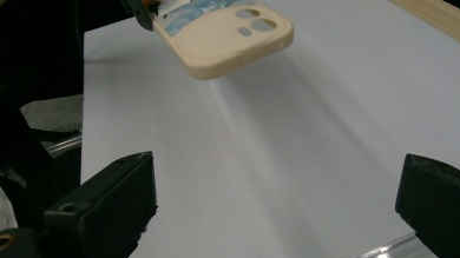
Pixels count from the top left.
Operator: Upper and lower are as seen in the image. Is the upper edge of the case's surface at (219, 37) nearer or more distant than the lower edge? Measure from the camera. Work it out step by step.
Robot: Normal (right, down, forward): x=-0.15, y=-0.62, z=-0.77
Result: More distant.
